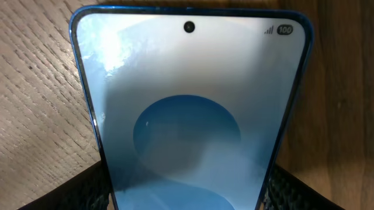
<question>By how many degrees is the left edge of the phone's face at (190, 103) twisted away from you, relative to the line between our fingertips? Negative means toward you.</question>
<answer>0</answer>
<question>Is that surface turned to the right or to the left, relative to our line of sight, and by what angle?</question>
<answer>1 degree right.</answer>
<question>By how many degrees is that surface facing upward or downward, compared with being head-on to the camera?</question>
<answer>25 degrees down.</answer>
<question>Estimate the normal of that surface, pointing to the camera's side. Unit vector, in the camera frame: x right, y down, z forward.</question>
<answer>x=0.00, y=0.43, z=-0.90</answer>
